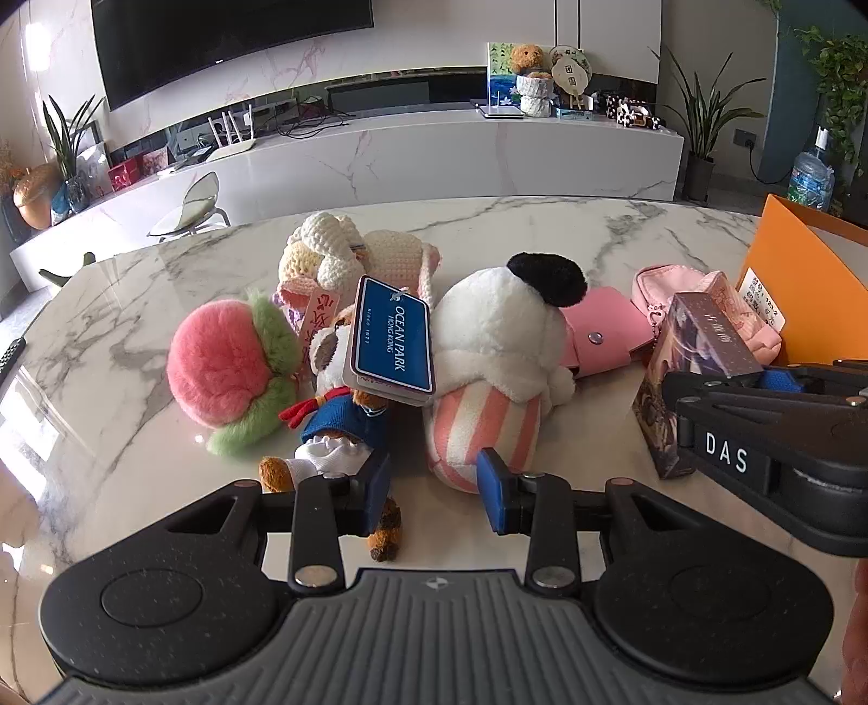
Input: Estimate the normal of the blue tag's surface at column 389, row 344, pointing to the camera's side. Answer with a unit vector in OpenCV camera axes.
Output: x=0.52, y=-0.56, z=-0.65
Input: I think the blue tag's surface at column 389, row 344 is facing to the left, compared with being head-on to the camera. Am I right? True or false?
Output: false
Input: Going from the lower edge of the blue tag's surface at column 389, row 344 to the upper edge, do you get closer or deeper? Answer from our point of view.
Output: deeper
